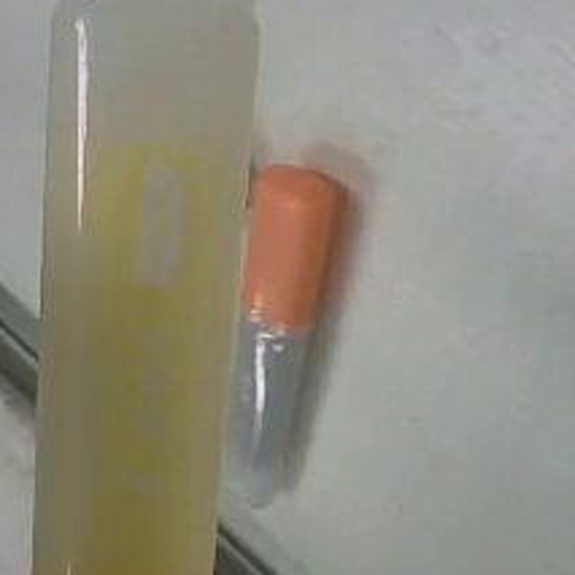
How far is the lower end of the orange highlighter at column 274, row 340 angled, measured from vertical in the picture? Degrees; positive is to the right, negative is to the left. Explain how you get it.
Ends: lower column 250, row 505; upper column 298, row 166
Result: -8

